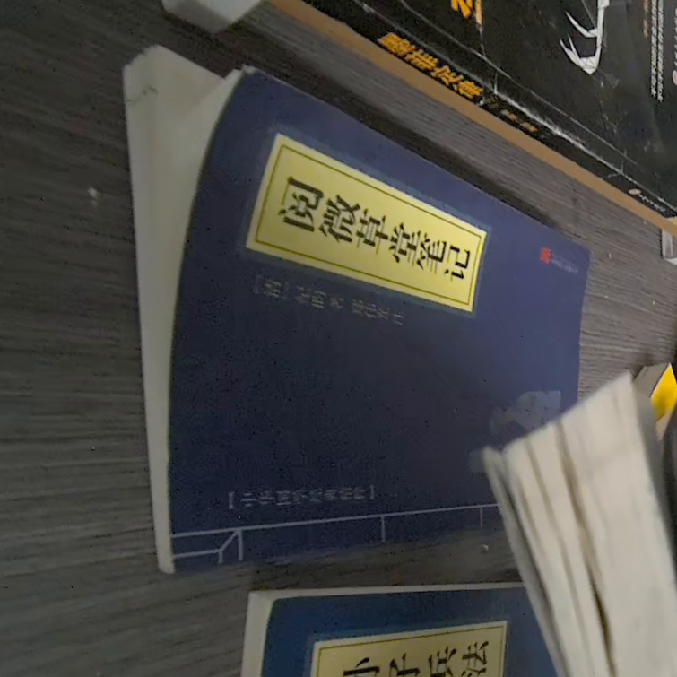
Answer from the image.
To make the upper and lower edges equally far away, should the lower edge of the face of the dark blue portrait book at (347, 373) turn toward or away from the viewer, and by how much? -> turn it toward the viewer by 6 degrees
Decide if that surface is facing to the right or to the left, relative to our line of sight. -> right
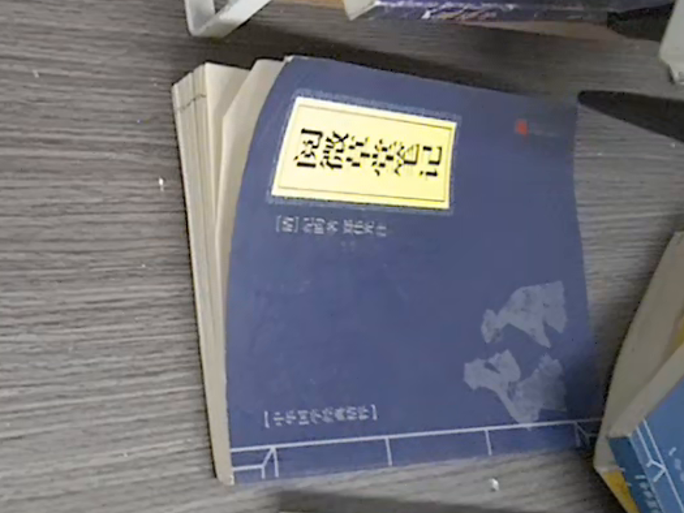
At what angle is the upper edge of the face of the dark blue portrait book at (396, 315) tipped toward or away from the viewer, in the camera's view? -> away by 4 degrees
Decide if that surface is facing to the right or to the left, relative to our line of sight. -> right
